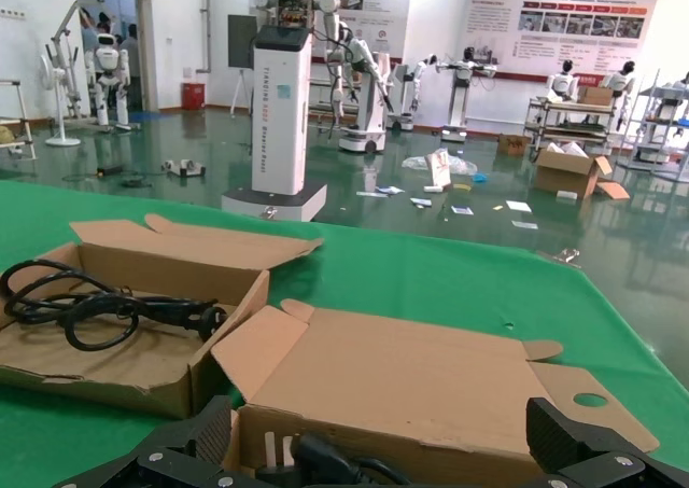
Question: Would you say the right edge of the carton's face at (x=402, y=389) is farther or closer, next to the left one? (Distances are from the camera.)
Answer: farther

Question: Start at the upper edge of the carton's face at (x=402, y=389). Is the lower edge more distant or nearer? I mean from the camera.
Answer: nearer

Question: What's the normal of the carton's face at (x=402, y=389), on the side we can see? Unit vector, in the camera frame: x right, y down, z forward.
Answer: [0.13, -0.97, -0.18]

